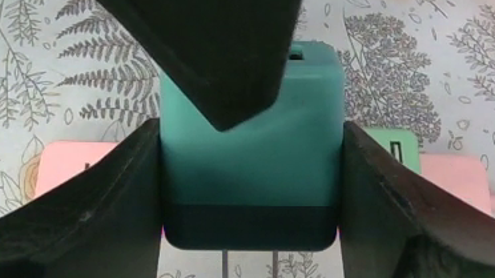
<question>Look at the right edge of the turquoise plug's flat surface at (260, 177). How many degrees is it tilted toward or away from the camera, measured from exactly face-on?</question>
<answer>2° away</answer>
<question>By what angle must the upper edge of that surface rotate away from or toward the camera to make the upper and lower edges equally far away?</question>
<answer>turn it 29° away from the camera</answer>
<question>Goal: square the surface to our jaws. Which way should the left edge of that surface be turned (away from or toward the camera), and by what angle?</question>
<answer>turn it 2° away from the camera</answer>
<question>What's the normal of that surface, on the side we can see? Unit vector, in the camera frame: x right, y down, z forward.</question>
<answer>[0.02, 0.42, -0.91]</answer>
